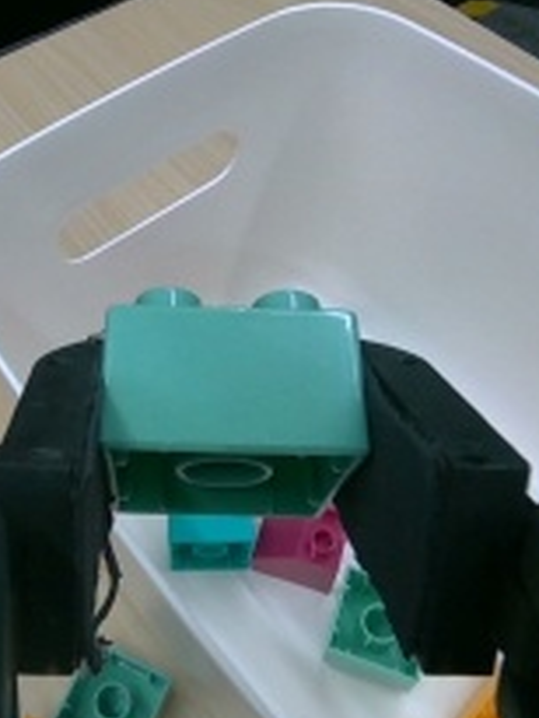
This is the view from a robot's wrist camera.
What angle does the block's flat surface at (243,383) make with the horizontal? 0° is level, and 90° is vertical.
8 degrees
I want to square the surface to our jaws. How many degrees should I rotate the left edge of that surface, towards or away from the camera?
turn it 2 degrees towards the camera
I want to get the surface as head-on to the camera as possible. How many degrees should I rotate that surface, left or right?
turn it 5 degrees left
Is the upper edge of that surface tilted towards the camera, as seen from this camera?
no
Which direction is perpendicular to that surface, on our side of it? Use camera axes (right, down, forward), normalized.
(0.11, -0.43, -0.89)
